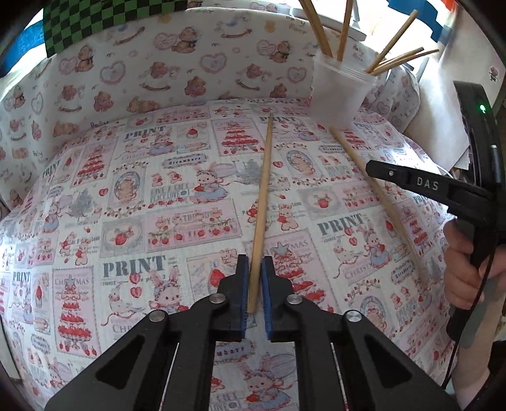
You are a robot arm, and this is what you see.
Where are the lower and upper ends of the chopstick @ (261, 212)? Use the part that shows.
(250, 313) and (271, 112)

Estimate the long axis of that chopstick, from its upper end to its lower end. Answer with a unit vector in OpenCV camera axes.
[-0.11, 0.80, -0.59]

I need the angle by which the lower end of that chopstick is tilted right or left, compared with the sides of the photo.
Left by 6 deg.

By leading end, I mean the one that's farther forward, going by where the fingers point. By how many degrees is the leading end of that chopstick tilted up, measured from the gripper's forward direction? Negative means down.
40

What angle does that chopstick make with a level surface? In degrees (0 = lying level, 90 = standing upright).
1 deg.

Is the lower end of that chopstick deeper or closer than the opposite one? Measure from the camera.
Closer.

